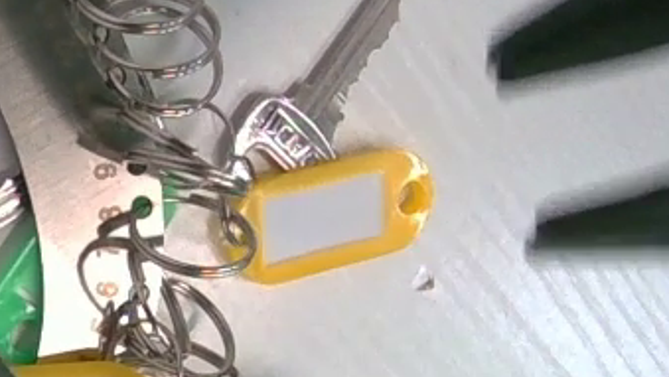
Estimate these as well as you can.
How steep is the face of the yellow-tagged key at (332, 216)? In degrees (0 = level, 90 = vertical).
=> 2°
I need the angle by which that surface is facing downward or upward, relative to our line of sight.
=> Down by 7°
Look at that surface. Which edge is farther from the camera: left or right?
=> Right
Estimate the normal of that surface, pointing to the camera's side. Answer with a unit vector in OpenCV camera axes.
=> (0.62, 0.08, -0.78)
